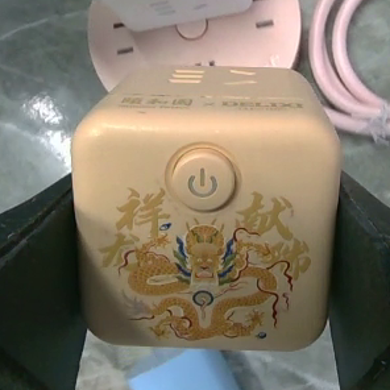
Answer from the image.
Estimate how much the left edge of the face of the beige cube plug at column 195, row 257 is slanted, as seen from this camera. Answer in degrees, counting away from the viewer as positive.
4
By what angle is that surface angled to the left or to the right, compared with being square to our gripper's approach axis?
0°
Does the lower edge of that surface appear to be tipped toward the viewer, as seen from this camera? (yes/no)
no
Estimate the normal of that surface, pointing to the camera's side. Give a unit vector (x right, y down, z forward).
(-0.07, 0.39, -0.92)
